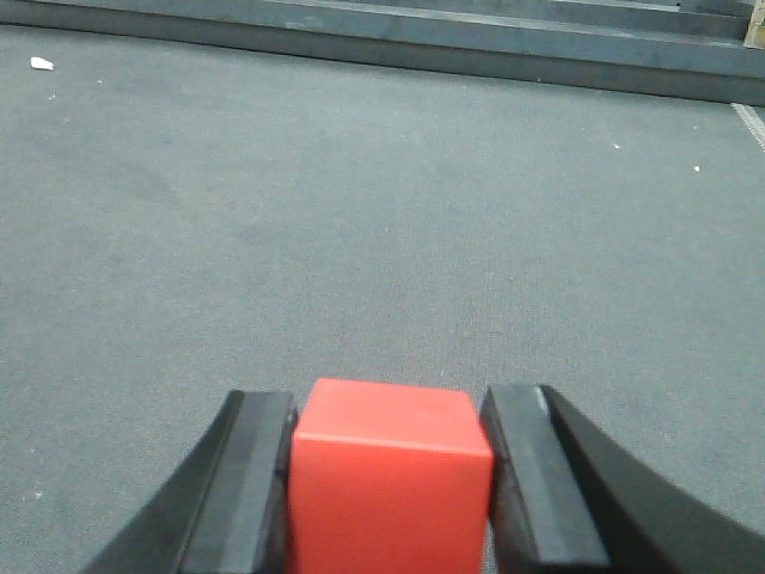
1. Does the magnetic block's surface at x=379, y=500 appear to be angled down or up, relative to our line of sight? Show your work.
Normal (right, down, forward): (-0.03, 0.17, -0.99)
Result: down
